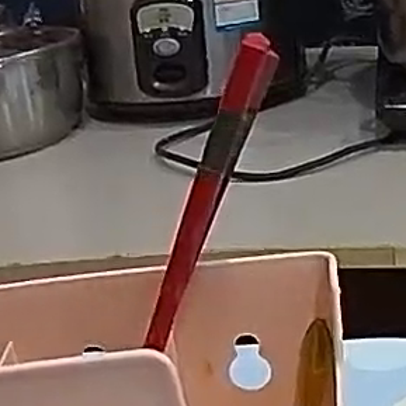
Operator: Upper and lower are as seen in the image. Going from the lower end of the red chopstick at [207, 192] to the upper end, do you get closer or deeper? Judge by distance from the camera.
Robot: Closer.
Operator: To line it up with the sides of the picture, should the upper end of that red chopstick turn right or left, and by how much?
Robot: Turn it 20° left.
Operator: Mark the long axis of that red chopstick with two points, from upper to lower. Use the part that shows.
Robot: [266, 36] and [151, 350]
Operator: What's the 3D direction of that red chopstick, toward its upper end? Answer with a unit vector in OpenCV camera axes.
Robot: x=0.31, y=-0.88, z=-0.37
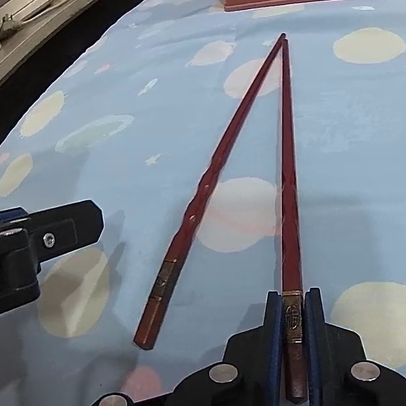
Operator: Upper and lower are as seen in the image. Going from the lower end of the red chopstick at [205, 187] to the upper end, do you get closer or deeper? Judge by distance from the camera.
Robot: Deeper.
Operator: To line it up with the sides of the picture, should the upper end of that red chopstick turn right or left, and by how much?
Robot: Turn it 24° left.
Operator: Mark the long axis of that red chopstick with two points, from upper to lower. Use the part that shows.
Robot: [284, 33] and [141, 348]
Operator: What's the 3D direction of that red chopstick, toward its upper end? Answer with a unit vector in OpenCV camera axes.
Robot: x=0.35, y=-0.79, z=0.50
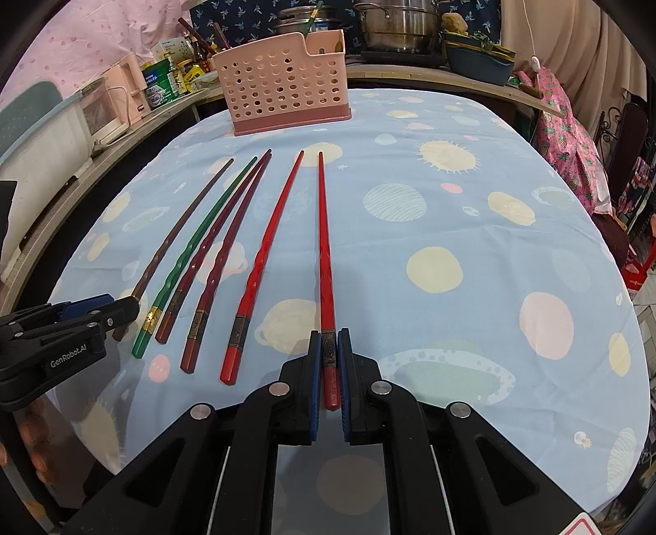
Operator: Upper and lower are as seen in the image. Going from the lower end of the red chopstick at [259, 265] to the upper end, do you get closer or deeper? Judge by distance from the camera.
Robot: Deeper.
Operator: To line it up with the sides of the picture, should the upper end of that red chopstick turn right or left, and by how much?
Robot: Turn it 18° left.
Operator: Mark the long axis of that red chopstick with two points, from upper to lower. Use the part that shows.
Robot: [302, 150] and [226, 384]
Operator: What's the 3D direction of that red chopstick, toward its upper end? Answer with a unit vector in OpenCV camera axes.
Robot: x=0.10, y=-0.79, z=0.61
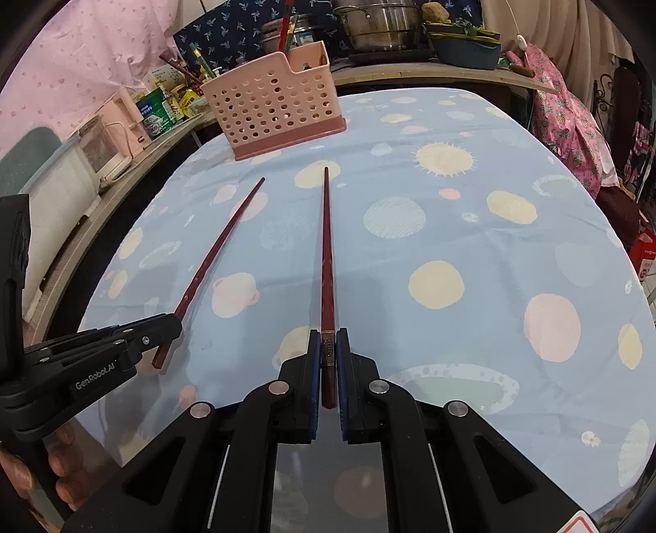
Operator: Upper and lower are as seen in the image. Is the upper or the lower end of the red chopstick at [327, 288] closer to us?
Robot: Lower.
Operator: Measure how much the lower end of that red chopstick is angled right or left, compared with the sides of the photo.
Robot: 1° right.
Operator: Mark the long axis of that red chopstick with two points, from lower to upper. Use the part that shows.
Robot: [329, 408] and [326, 167]
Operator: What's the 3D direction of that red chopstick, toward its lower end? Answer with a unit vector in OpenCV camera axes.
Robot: x=0.01, y=0.67, z=-0.74
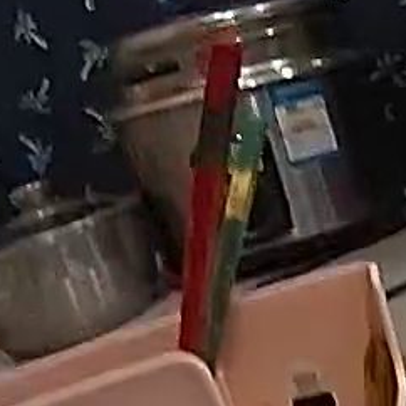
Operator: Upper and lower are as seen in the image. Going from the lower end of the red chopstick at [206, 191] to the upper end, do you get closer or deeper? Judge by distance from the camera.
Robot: Closer.
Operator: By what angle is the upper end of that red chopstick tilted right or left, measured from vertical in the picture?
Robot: 7° right.
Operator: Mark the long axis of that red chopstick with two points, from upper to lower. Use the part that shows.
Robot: [229, 34] and [188, 351]
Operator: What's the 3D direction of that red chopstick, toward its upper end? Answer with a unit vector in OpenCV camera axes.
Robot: x=0.09, y=-0.97, z=-0.21
